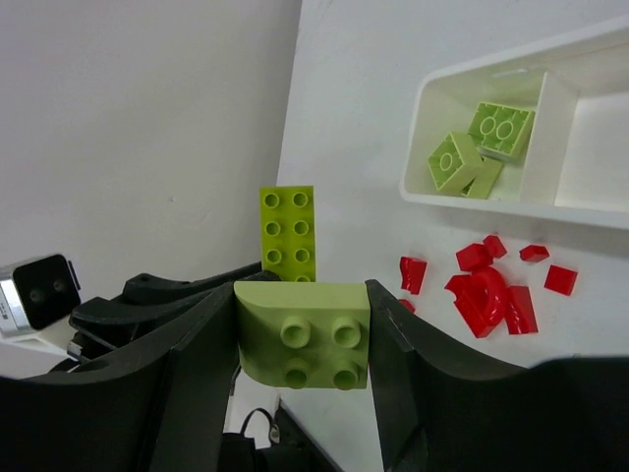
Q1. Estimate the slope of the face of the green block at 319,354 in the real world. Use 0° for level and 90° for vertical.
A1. 62°

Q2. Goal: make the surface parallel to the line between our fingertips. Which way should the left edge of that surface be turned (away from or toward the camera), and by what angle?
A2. turn it toward the camera by 4°

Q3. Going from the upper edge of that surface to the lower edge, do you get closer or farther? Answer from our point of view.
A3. farther

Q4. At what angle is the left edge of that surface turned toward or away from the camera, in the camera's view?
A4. away by 4°

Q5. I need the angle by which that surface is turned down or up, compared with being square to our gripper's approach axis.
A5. up by 32°

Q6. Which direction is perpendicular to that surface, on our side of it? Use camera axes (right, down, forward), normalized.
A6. x=-0.07, y=0.31, z=-0.95

